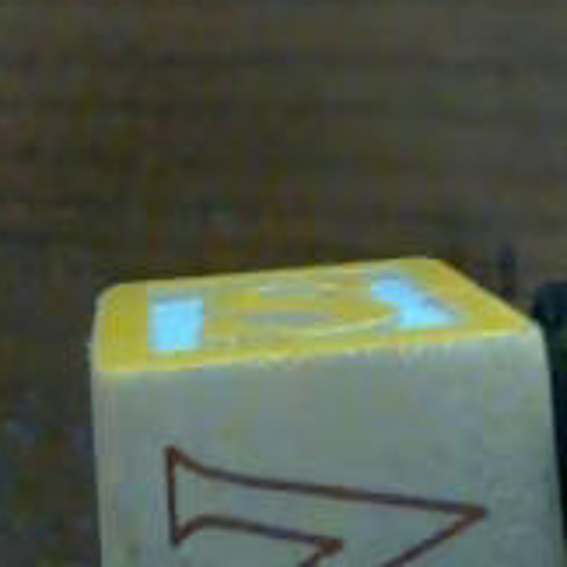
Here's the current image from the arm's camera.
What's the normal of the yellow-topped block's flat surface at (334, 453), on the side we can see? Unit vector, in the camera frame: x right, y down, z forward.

x=0.11, y=0.17, z=-0.98

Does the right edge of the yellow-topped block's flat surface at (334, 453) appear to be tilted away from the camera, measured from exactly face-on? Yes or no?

Yes

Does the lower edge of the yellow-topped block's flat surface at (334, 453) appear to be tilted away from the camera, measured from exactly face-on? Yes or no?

Yes

